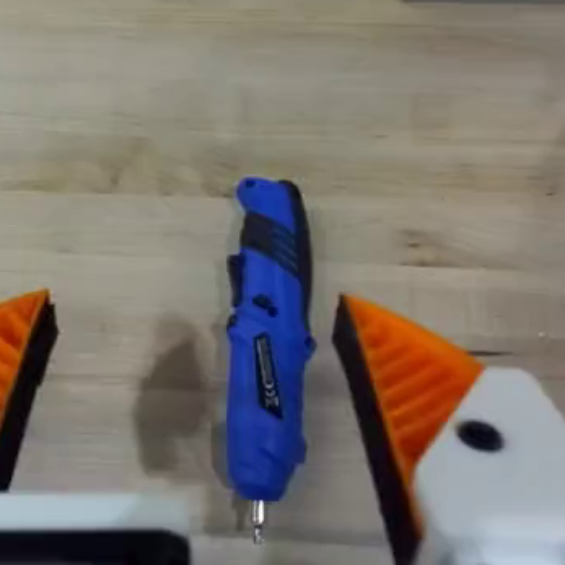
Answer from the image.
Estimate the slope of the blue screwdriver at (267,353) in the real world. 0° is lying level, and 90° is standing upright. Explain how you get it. Ends: lower (257,542); upper (276,178)
Axis, upper to lower (right, down, forward): [-0.05, 0.96, -0.27]
Up: [0.11, -0.21, -0.97]
Result: 3°
